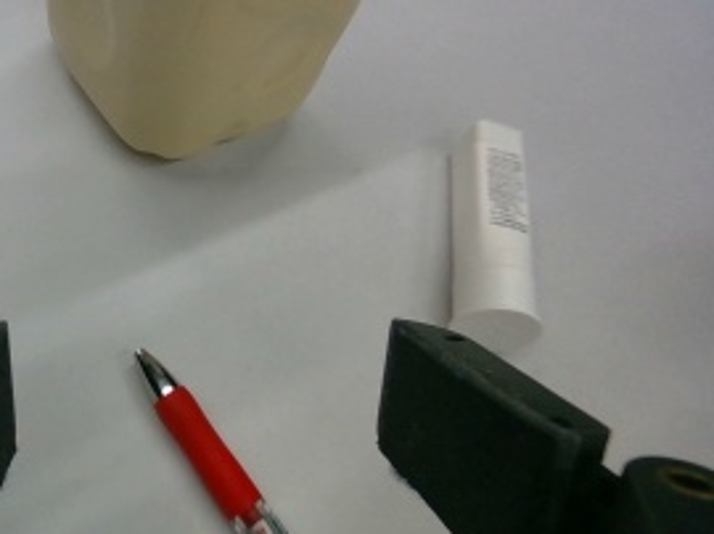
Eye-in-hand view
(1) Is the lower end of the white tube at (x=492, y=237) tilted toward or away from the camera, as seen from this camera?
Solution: Toward the camera.
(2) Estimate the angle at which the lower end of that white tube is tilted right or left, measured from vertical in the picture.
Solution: 2 degrees right.
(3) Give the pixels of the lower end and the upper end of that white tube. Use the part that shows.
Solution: (x=496, y=350) and (x=487, y=121)
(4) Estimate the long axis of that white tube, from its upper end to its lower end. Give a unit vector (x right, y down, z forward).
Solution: (-0.07, 0.80, -0.60)
